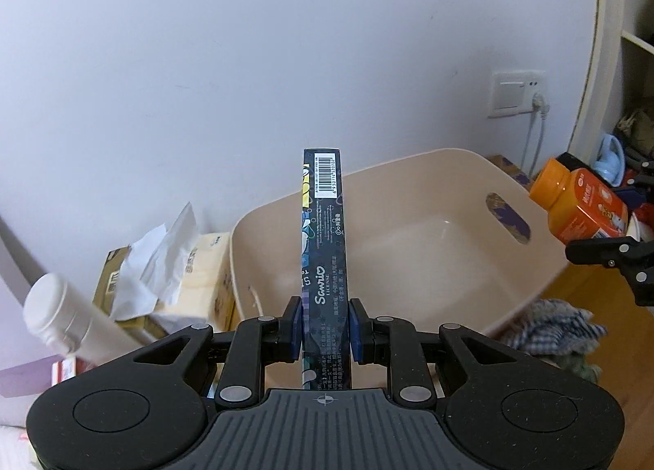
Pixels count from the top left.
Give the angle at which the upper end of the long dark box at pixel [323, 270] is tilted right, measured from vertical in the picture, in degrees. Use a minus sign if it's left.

-1

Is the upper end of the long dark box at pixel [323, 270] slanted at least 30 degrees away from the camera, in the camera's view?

nope

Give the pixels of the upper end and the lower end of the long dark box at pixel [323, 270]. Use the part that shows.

[321, 148] and [326, 390]

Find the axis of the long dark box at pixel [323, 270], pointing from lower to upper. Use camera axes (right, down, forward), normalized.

x=-0.02, y=-0.93, z=0.36

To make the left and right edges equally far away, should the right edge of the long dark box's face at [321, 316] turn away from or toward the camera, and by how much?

turn it toward the camera by 3 degrees

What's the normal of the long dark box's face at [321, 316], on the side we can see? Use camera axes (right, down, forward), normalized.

x=0.07, y=-0.38, z=-0.92

